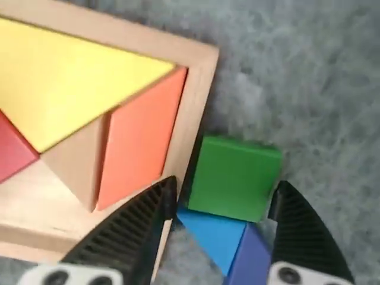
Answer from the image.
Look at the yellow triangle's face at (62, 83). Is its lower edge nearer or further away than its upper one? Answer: further away
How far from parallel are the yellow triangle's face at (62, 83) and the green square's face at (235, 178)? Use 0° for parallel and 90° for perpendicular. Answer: 1 degree
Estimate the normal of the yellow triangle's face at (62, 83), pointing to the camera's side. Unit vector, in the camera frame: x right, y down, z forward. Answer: x=0.00, y=0.37, z=-0.93
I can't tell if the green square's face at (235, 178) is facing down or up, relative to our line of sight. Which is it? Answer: down
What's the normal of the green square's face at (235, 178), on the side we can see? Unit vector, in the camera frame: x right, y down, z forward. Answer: x=-0.01, y=0.36, z=-0.93
